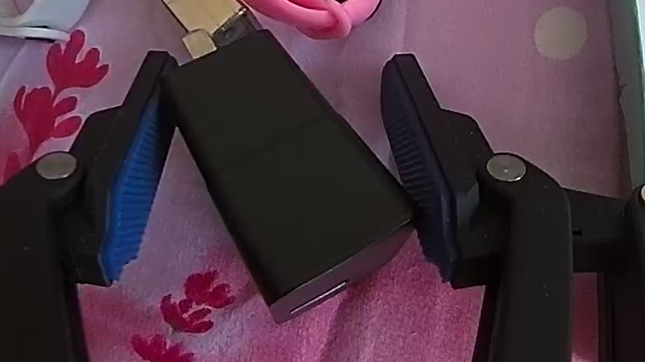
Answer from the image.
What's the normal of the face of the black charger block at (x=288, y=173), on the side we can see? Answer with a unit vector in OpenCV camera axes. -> [-0.05, -0.46, -0.89]
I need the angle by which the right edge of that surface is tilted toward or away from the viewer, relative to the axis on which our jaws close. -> 7° toward the viewer
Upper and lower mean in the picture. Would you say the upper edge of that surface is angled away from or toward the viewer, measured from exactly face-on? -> Away from the viewer
